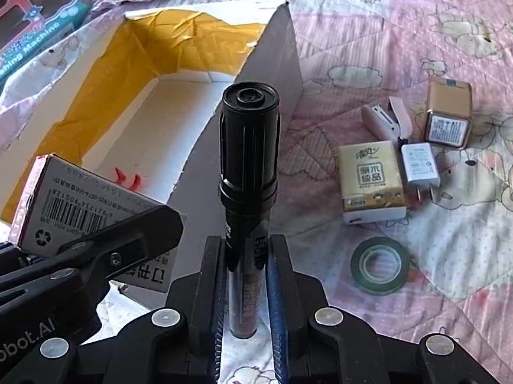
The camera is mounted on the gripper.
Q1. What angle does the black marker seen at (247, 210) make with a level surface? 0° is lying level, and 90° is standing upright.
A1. 71°

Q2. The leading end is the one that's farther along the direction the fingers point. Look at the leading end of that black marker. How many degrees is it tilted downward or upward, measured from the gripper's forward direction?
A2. 67° down

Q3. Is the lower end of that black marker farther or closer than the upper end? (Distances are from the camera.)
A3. farther

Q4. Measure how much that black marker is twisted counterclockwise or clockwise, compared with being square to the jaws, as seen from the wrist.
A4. 0°

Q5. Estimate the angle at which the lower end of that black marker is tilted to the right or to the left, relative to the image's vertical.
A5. 2° left

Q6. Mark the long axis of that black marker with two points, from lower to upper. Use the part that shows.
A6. (242, 338) and (251, 81)

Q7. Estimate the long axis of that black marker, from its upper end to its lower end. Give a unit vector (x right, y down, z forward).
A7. [-0.04, 0.72, 0.70]

